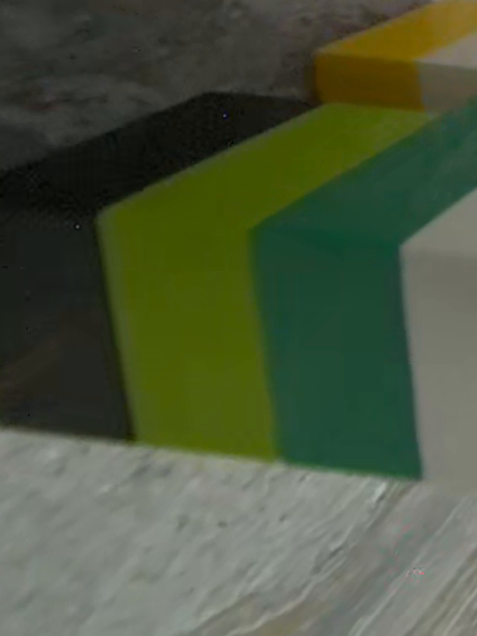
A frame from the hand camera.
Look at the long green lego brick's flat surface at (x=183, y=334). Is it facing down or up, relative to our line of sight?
down

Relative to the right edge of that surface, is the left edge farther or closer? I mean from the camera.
farther

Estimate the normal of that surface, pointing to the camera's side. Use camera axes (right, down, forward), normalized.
x=-0.66, y=0.47, z=-0.58

